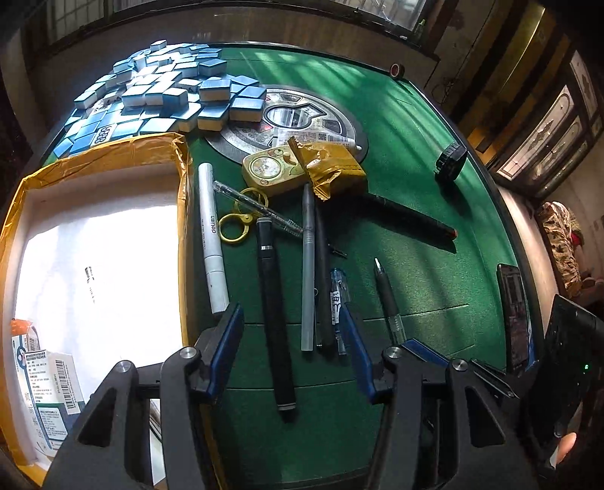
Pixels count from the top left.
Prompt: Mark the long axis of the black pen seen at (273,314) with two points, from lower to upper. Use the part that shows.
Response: (287,410) and (263,217)

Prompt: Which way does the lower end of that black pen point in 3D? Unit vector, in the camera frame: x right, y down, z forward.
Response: (0.16, 0.89, -0.42)

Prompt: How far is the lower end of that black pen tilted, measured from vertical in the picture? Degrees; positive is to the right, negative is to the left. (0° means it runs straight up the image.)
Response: 7

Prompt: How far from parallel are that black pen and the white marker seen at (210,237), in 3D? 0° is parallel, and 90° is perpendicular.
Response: 7°.

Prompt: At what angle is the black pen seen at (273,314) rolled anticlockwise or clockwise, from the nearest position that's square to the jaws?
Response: 10° anticlockwise.

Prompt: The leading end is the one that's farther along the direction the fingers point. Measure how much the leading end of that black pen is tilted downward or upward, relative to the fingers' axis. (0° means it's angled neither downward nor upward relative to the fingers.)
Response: 50° up.

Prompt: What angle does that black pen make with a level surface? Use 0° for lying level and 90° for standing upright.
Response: 0°.

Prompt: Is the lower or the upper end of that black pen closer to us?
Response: Lower.

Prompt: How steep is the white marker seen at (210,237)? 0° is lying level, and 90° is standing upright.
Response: 0°.

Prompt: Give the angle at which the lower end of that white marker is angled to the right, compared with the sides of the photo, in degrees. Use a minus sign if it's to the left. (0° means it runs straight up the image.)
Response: 6

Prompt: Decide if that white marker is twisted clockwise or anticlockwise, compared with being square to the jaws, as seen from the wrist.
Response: Anticlockwise.

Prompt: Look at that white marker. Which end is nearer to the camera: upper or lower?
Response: Lower.

